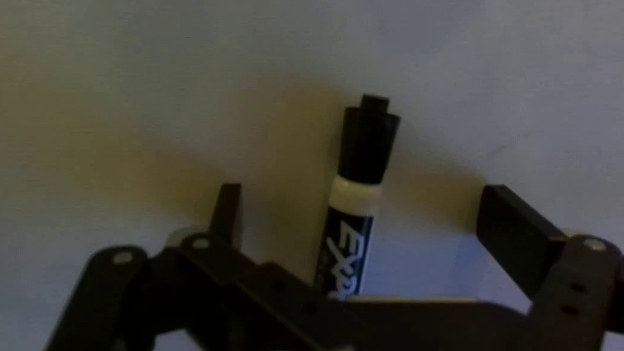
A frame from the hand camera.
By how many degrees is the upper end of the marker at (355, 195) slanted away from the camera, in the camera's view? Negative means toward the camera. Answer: -13
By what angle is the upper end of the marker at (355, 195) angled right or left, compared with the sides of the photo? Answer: 11° right
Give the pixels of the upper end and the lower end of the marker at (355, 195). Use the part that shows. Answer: (373, 95) and (335, 298)
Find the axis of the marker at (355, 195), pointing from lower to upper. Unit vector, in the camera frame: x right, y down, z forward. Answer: [0.17, -0.97, -0.19]
